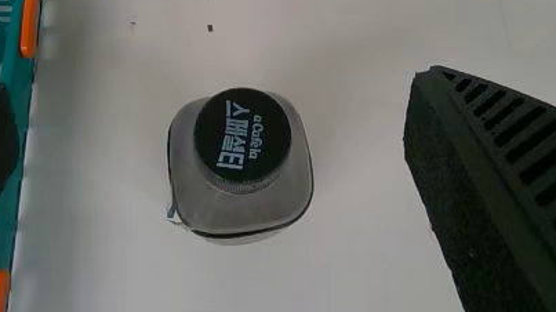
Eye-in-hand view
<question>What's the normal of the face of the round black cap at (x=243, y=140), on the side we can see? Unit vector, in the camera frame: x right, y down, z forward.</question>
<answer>(0.08, -0.18, -0.98)</answer>
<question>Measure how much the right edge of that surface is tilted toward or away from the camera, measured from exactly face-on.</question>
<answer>away from the camera by 1°</answer>
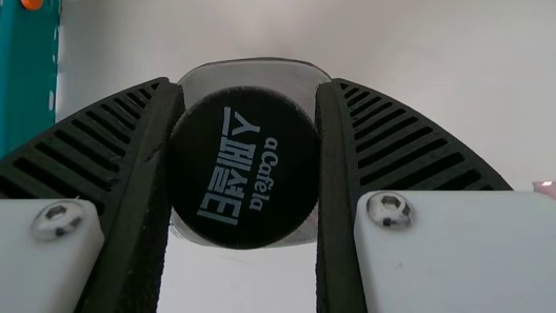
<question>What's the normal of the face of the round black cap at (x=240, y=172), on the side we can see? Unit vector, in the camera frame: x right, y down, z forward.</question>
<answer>(0.01, 0.09, -1.00)</answer>
